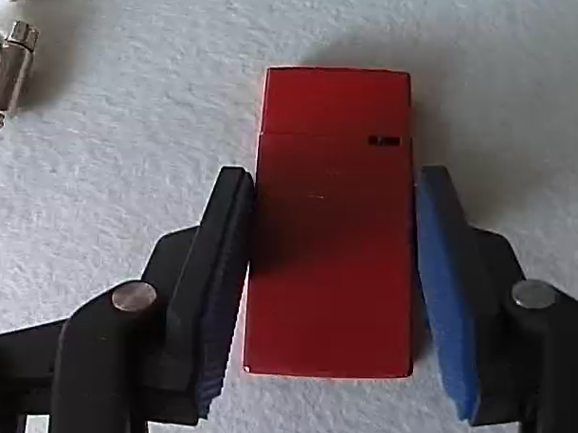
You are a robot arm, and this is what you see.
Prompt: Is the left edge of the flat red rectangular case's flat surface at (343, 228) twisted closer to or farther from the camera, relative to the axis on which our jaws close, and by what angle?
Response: 0°.

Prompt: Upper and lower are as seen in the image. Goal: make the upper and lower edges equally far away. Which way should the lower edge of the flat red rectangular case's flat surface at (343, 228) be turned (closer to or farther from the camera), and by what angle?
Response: Turn it farther from the camera by 12°.

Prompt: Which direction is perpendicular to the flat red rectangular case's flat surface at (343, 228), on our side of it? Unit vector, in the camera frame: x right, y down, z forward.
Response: (-0.06, -0.22, -0.97)

